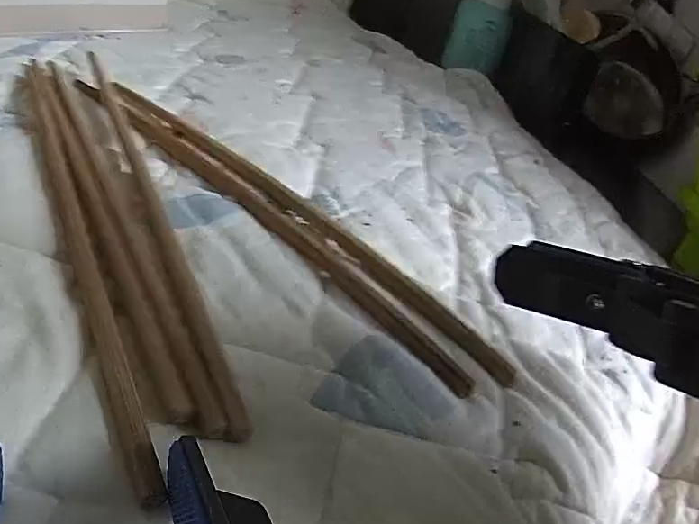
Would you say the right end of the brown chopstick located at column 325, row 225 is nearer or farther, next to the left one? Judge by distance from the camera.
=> nearer
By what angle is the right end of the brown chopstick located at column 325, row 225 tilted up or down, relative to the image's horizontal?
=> down by 37°
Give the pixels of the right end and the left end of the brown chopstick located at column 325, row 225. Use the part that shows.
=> column 513, row 384 and column 117, row 88
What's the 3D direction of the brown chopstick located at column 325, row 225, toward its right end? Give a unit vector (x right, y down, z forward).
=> [0.77, 0.58, -0.26]
